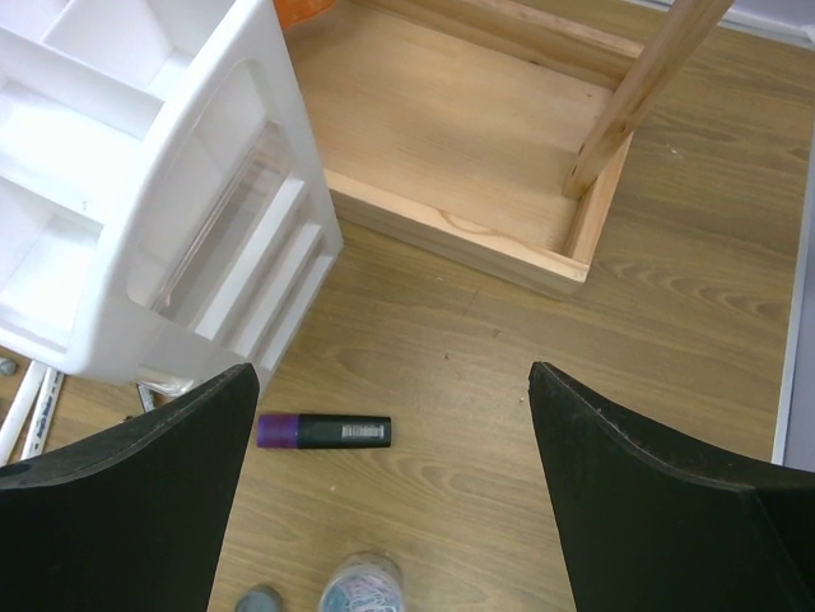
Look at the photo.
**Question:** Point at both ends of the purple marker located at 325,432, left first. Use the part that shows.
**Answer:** 257,431 and 391,432

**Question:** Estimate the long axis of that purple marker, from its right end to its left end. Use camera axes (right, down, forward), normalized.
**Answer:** x=-1.00, y=-0.02, z=-0.05

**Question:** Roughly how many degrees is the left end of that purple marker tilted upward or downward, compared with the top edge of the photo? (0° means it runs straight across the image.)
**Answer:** Up by 1 degree

